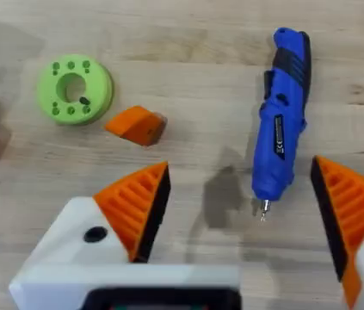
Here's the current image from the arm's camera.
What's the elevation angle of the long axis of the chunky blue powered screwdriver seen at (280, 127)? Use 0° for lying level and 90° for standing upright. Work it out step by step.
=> Ends: lower (262, 220); upper (300, 29)
Axis, upper to lower (right, down, forward): (-0.23, 0.97, -0.09)
Up: (-0.19, -0.09, -0.98)
Result: 3°.
